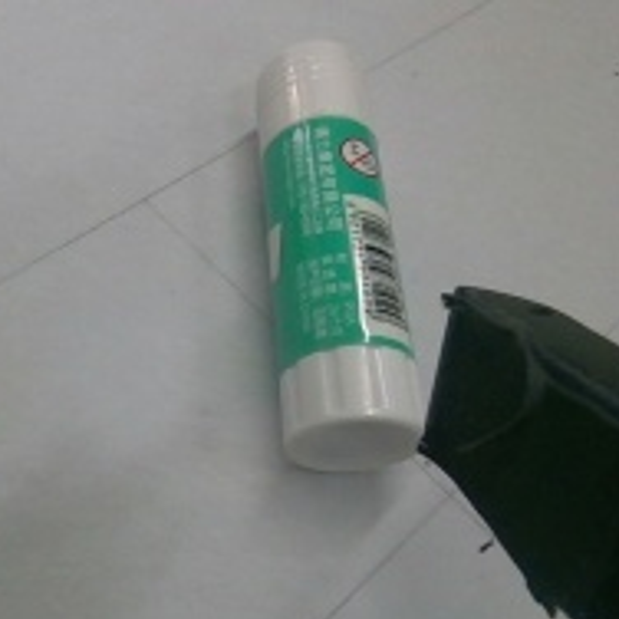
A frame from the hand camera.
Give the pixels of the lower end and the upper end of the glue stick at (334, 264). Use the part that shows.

(355, 470) and (310, 42)

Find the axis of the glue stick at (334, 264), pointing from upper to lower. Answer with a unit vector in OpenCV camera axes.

[0.08, 0.83, -0.55]

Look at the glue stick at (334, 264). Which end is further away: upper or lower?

the upper end

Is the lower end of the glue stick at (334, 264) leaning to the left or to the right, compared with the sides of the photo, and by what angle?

6 deg to the right

